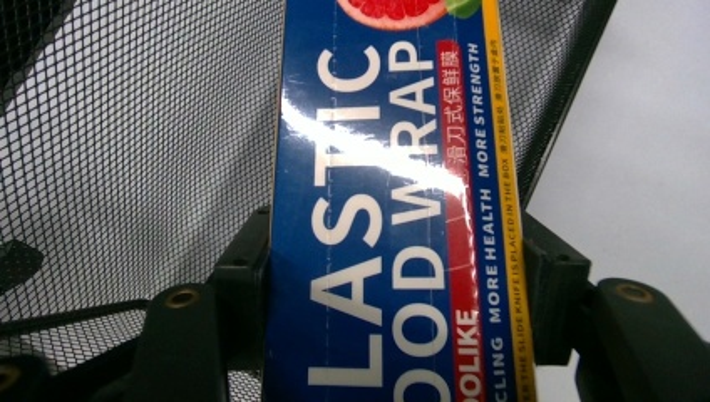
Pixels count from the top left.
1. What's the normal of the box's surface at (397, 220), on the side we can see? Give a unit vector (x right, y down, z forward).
[-0.07, -0.22, -0.97]
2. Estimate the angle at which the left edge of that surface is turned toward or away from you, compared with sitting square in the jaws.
Away from me by 4°.
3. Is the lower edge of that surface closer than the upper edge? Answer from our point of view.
Yes.
